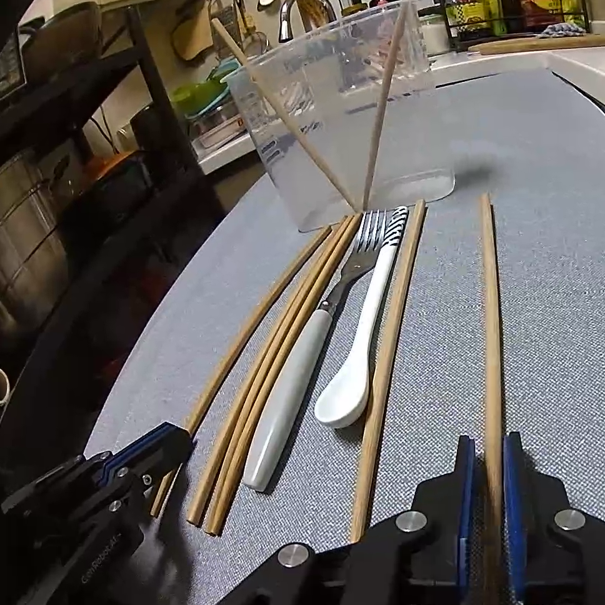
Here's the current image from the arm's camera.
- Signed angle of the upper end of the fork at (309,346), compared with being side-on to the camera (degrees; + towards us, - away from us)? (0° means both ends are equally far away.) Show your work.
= Ends: upper (388,214); lower (247,486)
Axis, lower to upper (right, down, forward): [0.42, -0.64, 0.65]
Result: -42
